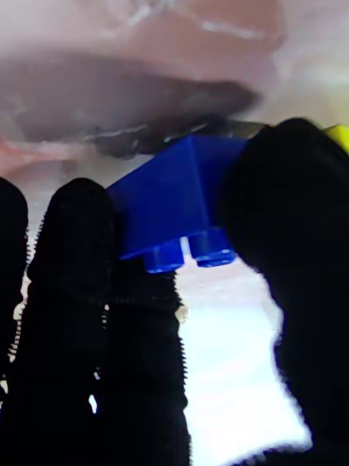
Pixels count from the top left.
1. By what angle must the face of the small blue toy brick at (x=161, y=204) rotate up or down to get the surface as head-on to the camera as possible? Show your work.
Normal (right, down, forward): [-0.71, -0.01, -0.70]
Result: Turn it 4° down
